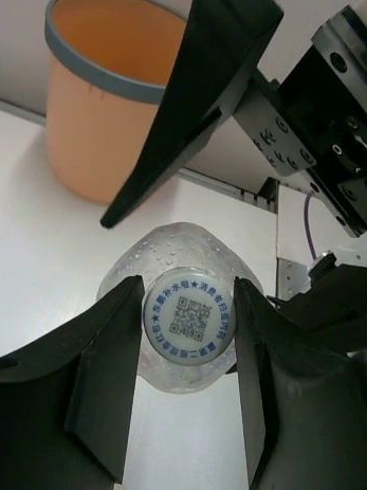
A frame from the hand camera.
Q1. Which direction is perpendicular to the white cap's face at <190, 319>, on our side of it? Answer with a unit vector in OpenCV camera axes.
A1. (0.03, -0.09, -1.00)

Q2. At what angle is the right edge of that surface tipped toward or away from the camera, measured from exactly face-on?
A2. Away by 3°

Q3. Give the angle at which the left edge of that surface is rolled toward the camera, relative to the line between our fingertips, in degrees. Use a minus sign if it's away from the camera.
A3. 5

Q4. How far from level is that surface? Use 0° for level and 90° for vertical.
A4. 35°

